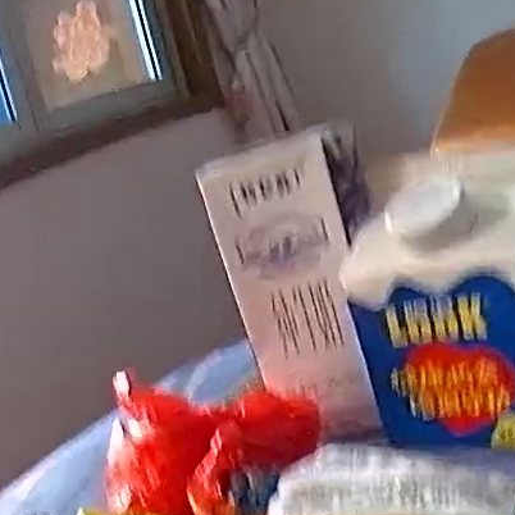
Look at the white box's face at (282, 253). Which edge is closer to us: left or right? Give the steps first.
Normal (right, down, forward): [-0.39, 0.27, -0.88]
Result: the right edge
